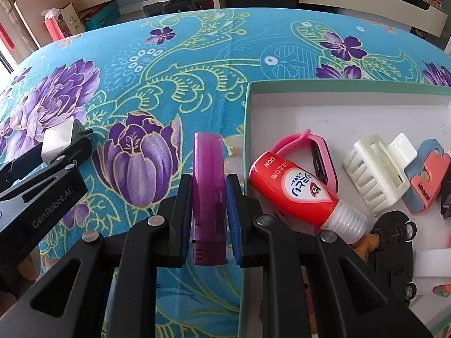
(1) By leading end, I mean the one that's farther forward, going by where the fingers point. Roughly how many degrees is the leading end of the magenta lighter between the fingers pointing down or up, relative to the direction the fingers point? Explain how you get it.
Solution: Ends: upper (208, 132); lower (209, 265)
Axis, lower to upper (right, down, forward): [-0.04, -0.93, 0.37]
Fingers: [-0.09, -0.44, 0.89]
Result: 42° up.
